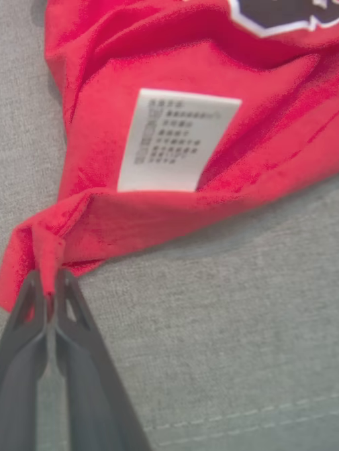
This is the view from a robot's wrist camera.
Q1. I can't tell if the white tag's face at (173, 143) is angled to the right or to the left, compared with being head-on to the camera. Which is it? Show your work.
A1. Normal (right, down, forward): x=0.17, y=0.77, z=-0.62
Result: Right.

